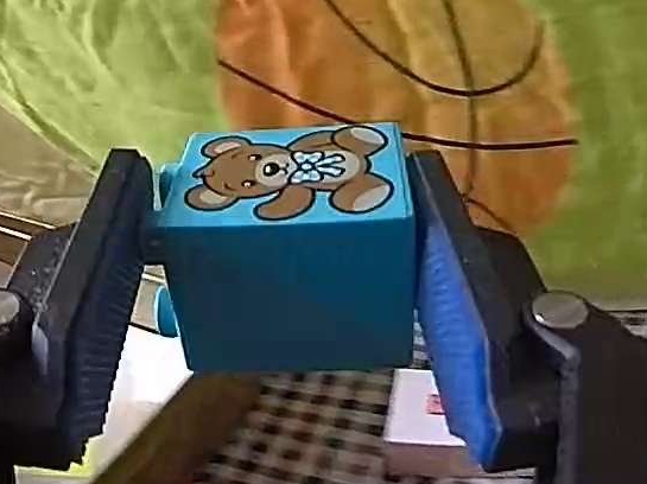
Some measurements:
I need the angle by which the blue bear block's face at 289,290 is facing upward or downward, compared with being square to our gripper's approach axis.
downward by 8 degrees
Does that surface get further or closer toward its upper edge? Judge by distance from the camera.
closer
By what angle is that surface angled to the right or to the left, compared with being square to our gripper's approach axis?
to the left by 4 degrees
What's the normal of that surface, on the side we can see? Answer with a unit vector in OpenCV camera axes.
(0.00, 0.68, -0.73)
